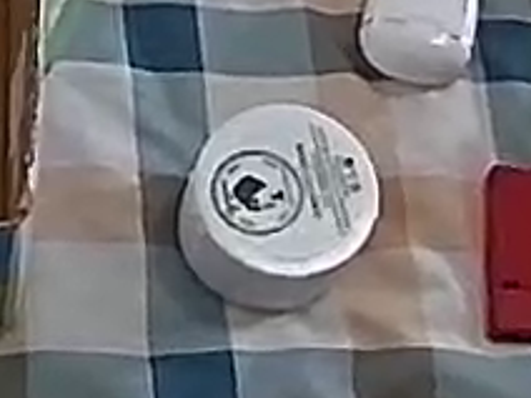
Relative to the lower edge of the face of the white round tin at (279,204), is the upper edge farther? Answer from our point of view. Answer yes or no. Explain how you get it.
Normal (right, down, forward): x=0.19, y=-0.38, z=-0.91
Result: Yes.

